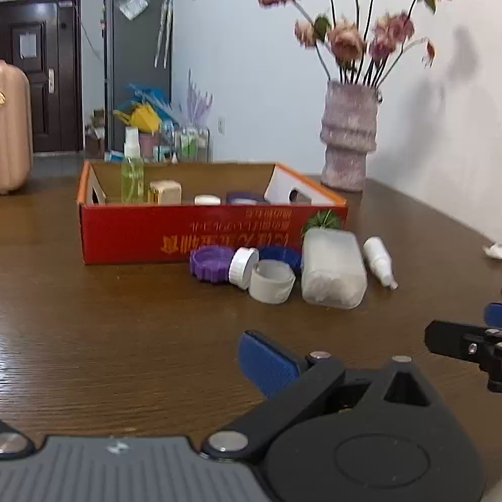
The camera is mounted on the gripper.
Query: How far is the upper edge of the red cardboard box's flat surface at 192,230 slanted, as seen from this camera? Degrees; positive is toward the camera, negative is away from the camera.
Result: 25
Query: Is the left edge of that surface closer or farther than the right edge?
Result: closer
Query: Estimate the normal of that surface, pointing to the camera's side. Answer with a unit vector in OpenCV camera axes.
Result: x=0.34, y=0.46, z=-0.82
